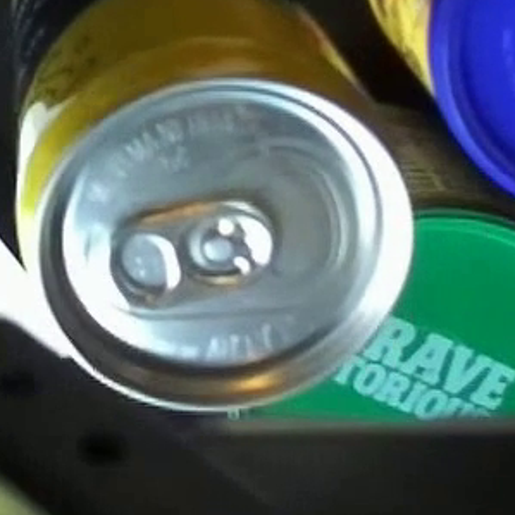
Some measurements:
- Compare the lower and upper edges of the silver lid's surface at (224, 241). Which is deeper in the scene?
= The lower edge.
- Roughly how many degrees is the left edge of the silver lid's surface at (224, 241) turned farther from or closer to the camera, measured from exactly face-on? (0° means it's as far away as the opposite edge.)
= 5° closer to the camera.
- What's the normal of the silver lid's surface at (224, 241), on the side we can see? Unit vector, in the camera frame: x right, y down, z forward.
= x=0.10, y=0.45, z=-0.89
